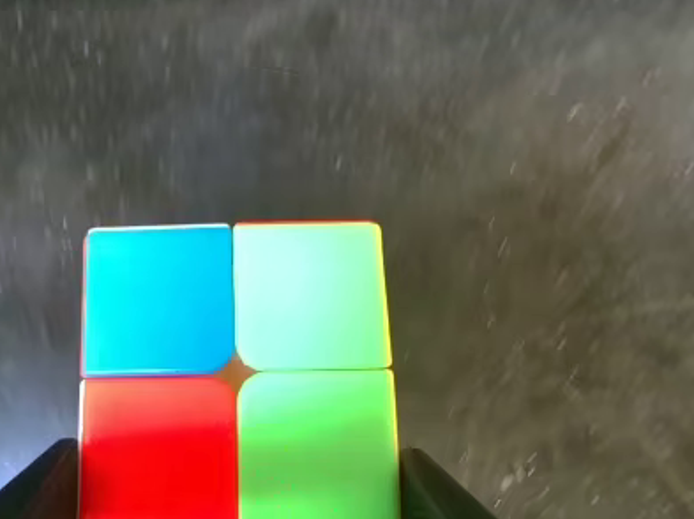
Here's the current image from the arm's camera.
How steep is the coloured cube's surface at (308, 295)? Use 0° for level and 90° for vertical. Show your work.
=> Normal (right, down, forward): [0.19, -0.21, -0.96]
Up: [0.21, -0.22, -0.95]
Result: 1°.
